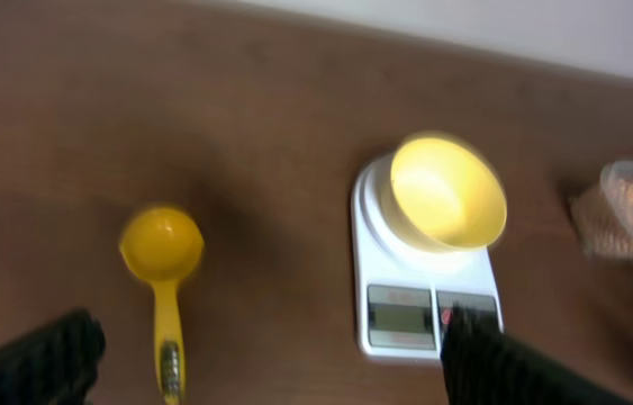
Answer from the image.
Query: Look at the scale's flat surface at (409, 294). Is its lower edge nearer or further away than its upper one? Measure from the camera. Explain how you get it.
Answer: Normal (right, down, forward): (0.31, -0.33, -0.89)
Result: nearer
